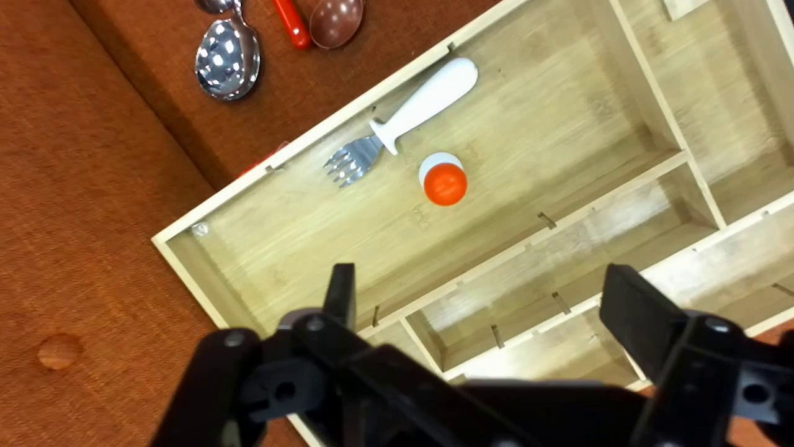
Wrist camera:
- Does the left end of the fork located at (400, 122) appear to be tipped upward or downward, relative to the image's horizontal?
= downward
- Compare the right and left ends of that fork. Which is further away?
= the left end
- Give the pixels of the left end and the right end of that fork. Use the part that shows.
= (331, 178) and (473, 63)
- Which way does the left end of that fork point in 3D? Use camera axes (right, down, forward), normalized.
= (-0.76, 0.54, 0.35)
